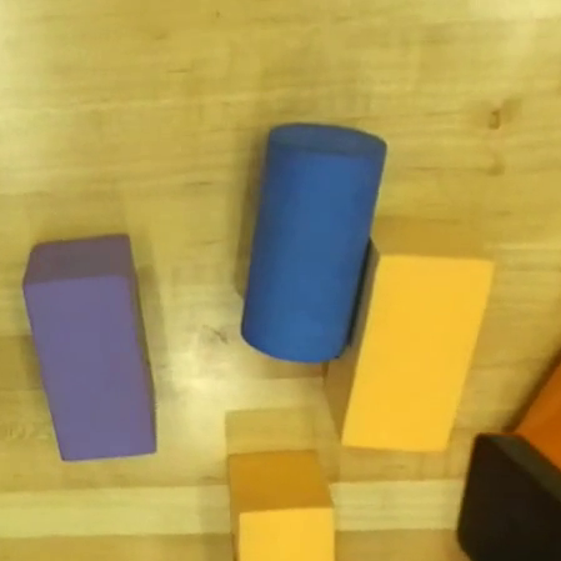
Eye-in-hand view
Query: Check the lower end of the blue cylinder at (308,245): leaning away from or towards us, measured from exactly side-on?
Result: Away from us.
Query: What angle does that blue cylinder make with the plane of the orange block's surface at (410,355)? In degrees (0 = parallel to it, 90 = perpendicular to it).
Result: 1 degree.
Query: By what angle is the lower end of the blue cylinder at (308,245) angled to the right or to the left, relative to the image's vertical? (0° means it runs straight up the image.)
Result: To the left by 8 degrees.
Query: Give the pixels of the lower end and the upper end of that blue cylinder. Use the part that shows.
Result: (292,361) and (325,125)
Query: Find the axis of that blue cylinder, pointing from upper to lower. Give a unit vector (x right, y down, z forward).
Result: [-0.10, 0.92, 0.38]
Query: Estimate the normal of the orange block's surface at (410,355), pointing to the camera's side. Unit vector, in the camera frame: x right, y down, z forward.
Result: [0.11, 0.40, -0.91]
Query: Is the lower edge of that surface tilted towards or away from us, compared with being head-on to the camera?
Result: Away from us.
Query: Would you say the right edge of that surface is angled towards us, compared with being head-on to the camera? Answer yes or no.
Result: No.
